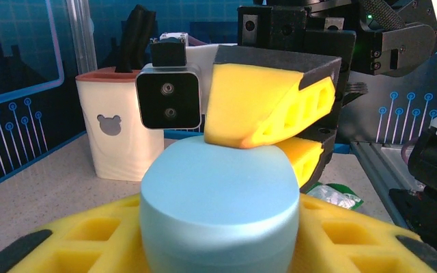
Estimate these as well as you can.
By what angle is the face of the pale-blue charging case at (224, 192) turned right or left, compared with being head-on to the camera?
Right by 3 deg
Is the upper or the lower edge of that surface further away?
The upper edge
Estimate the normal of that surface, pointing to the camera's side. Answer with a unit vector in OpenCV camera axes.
x=0.02, y=-0.91, z=-0.41
